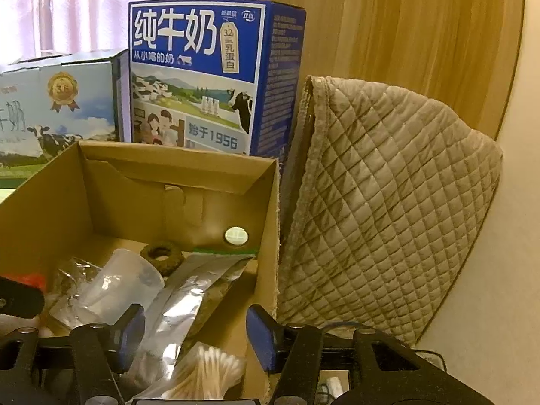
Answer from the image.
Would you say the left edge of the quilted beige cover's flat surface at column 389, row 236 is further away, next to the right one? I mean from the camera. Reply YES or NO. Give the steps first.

Normal (right, down, forward): x=0.11, y=0.41, z=-0.91
Result: NO

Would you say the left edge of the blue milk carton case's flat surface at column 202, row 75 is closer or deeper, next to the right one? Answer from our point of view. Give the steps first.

Normal (right, down, forward): x=-0.49, y=0.38, z=-0.78
Result: Deeper

